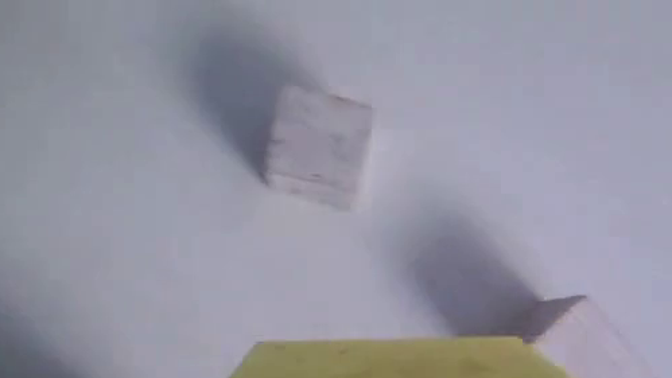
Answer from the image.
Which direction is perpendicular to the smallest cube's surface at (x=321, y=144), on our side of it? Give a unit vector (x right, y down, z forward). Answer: [0.07, -0.20, -0.98]
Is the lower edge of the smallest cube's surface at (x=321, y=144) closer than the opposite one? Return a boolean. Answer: true
